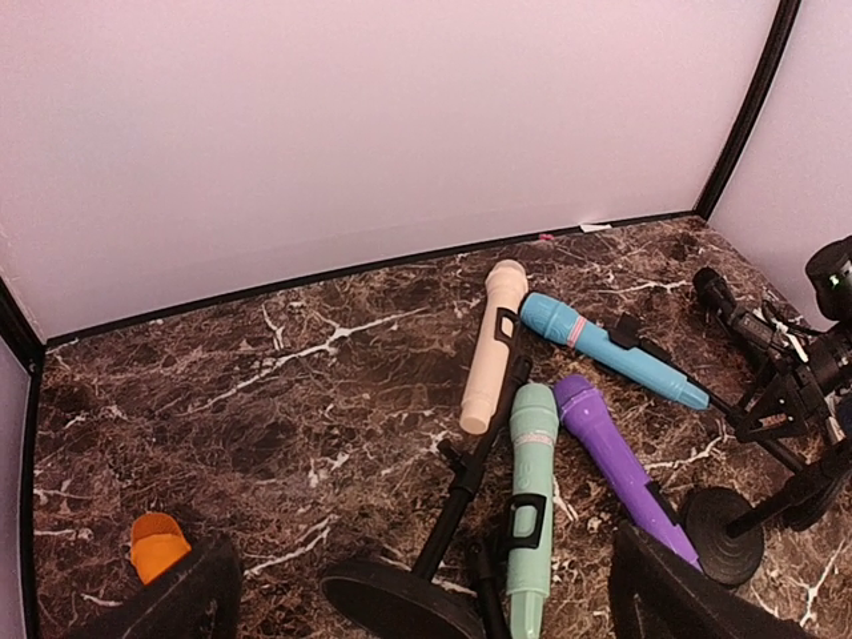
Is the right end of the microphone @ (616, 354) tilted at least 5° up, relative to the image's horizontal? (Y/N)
N
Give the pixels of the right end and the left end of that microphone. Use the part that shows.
(708, 407) and (524, 303)
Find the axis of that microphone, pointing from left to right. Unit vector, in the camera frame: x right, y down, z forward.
x=0.81, y=0.47, z=-0.34
